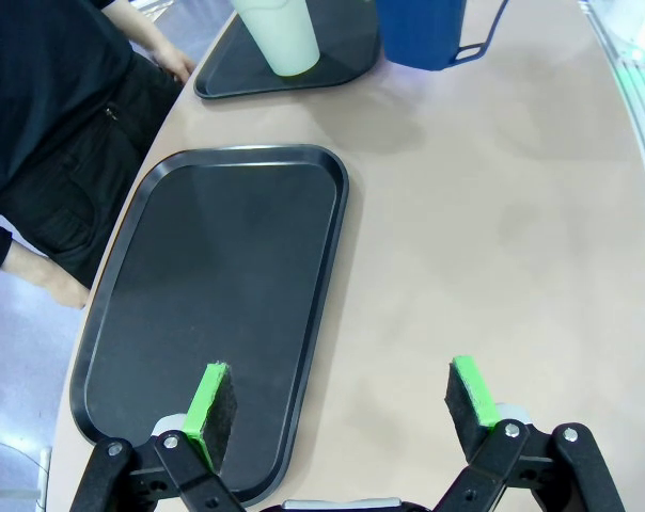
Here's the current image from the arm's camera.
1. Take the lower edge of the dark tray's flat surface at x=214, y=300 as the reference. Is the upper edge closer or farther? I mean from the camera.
farther
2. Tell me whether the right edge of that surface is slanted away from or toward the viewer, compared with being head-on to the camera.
toward the viewer
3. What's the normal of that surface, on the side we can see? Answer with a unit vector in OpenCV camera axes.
[-0.27, -0.41, -0.87]
